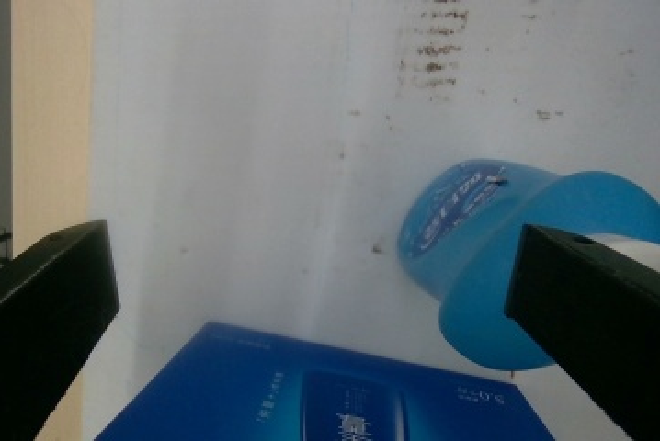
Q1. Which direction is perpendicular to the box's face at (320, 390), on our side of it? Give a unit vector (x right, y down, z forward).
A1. (0.16, -0.98, -0.15)

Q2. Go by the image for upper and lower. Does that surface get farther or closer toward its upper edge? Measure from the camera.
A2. farther

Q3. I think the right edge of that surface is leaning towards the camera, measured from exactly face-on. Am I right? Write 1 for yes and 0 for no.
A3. 0

